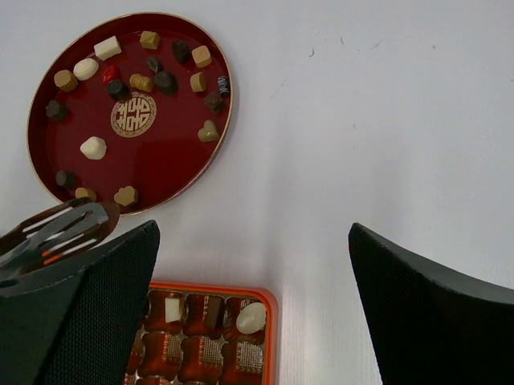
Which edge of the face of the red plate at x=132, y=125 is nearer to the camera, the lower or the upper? Lower.
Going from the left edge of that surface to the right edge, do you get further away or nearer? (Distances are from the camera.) Nearer.
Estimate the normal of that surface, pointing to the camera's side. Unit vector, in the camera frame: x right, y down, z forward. x=-0.18, y=-0.22, z=-0.96
